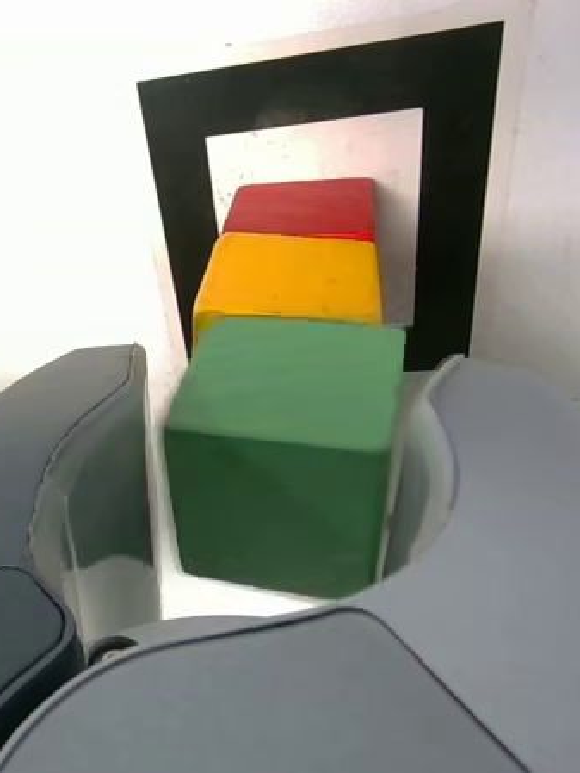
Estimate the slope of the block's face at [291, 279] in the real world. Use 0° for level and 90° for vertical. 89°
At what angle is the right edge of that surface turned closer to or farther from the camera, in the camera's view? 6° farther
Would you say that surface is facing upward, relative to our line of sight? Yes
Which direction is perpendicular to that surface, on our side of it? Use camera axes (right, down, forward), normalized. [0.07, -0.79, -0.61]
